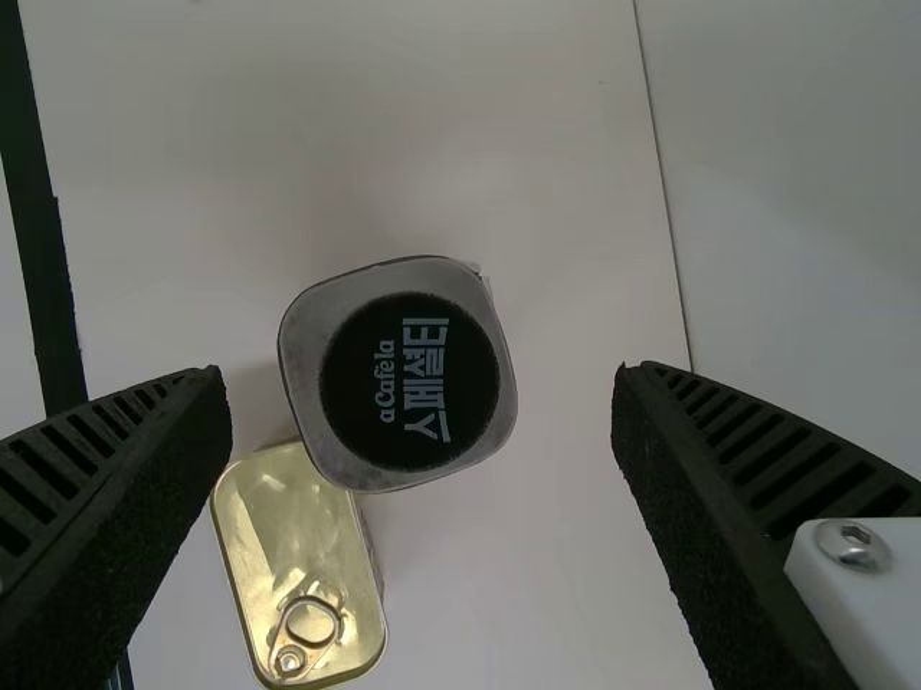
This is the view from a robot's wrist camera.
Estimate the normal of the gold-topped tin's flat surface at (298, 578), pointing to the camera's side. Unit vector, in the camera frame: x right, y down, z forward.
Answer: (0.10, 0.02, -1.00)
